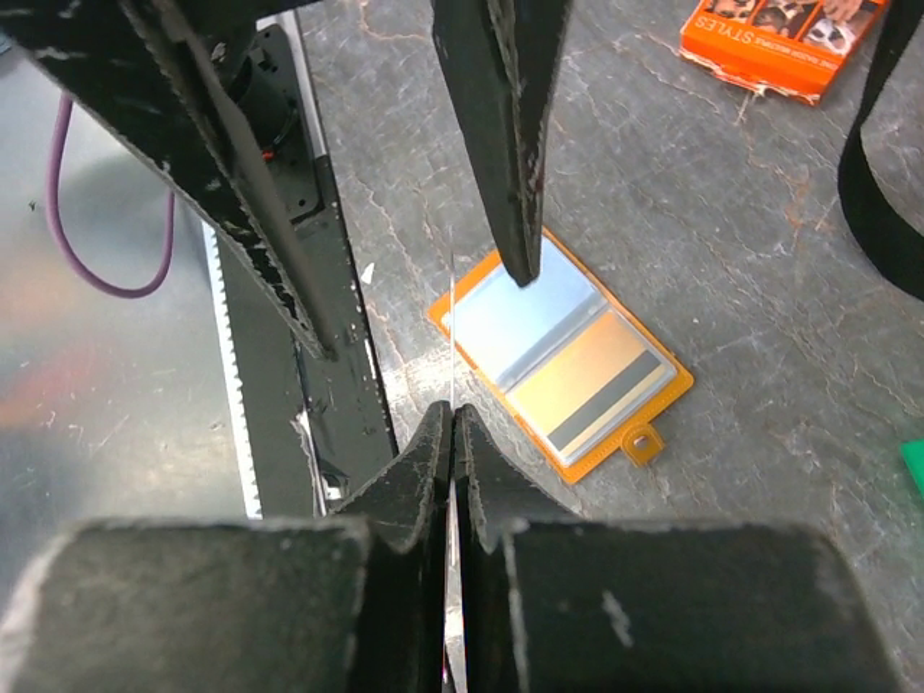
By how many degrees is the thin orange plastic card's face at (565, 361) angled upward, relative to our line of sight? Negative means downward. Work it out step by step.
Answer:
Normal (right, down, forward): (-0.27, -0.19, -0.94)
Result: 10
